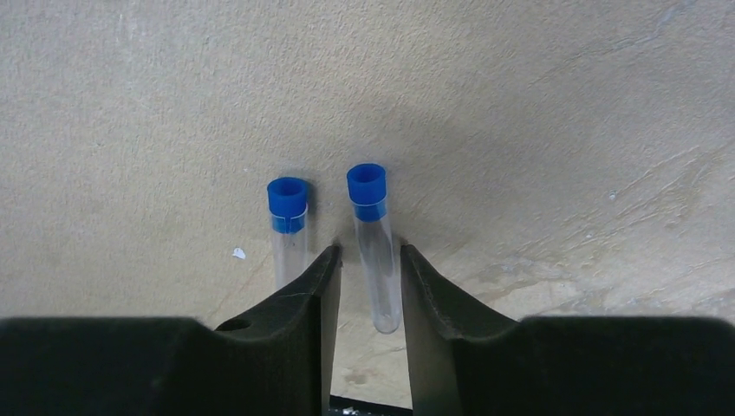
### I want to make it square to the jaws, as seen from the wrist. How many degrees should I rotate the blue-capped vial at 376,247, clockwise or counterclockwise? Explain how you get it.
Ends: upper 363,164; lower 390,333
Axis, lower to upper (right, down, forward): (-0.12, -0.73, -0.68)
Fingers: (0.01, -0.77, 0.64)
Result: turn it 6° clockwise

